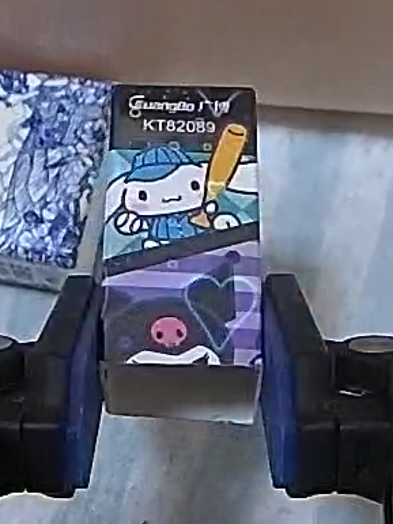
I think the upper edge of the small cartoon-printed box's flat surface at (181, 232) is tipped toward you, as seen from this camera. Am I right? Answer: no
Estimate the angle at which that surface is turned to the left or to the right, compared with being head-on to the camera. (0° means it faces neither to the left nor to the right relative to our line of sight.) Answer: 2° right
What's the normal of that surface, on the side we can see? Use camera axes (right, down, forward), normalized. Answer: x=0.04, y=-0.49, z=-0.87
